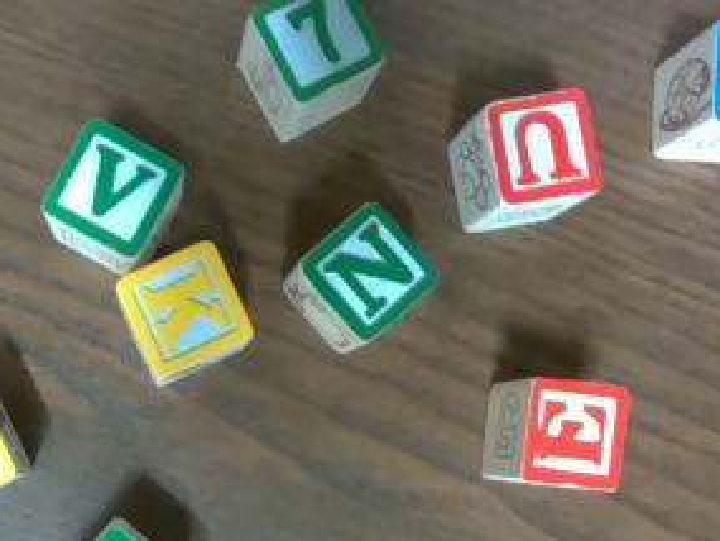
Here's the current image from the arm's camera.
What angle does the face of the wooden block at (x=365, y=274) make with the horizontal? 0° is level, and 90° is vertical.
1 degree.

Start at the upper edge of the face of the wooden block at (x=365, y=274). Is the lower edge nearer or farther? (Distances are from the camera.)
Nearer.

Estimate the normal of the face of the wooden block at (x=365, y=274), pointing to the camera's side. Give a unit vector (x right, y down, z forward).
x=0.25, y=-0.22, z=-0.94

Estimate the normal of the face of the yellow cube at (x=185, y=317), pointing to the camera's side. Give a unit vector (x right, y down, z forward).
x=0.25, y=-0.18, z=-0.95

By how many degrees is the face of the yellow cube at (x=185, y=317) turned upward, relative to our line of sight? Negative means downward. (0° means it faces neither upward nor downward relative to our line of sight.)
8

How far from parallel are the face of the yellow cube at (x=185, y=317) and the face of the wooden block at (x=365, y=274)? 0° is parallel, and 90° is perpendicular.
2 degrees.

